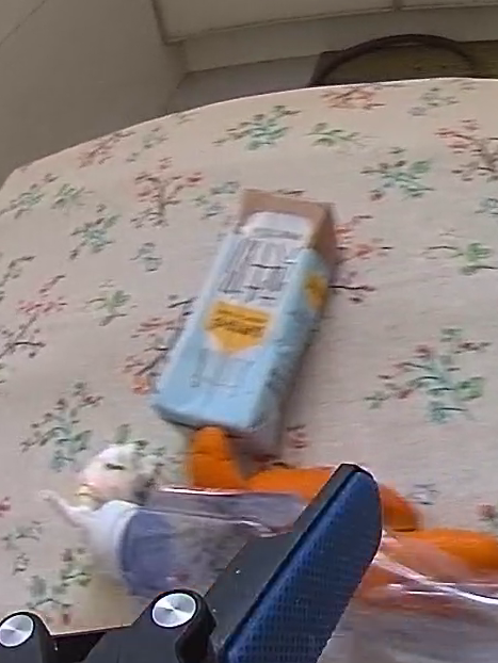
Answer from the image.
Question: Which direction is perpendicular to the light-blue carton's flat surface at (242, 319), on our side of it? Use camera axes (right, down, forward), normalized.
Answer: (-0.24, -0.49, -0.84)

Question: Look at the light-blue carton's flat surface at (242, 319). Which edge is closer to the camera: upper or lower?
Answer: lower

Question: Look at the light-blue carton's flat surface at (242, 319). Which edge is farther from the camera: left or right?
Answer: left

